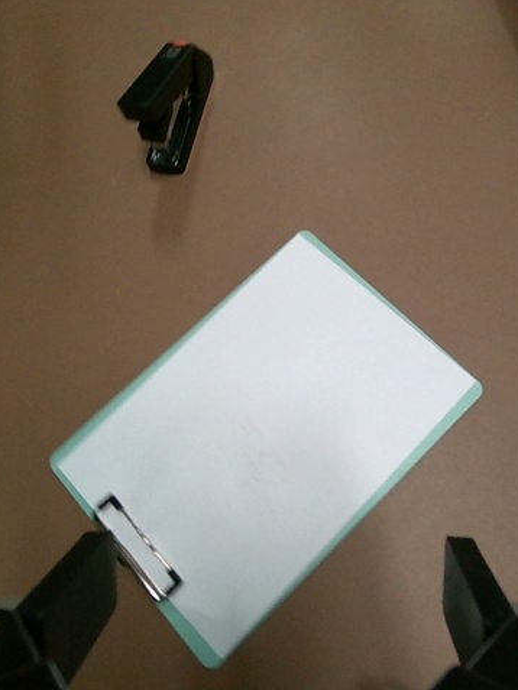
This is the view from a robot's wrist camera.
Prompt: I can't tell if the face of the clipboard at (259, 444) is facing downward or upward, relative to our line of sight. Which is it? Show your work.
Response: Normal (right, down, forward): [-0.19, -0.32, -0.93]
Result: upward

